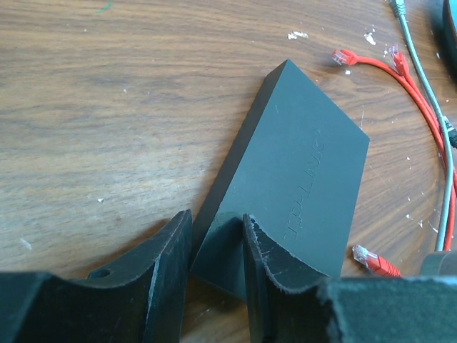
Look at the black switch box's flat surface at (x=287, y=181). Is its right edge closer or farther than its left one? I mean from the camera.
Farther
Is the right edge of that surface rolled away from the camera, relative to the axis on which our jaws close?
Yes
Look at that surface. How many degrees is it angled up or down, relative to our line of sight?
14° up
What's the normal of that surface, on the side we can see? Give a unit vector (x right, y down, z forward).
x=0.49, y=-0.21, z=-0.85
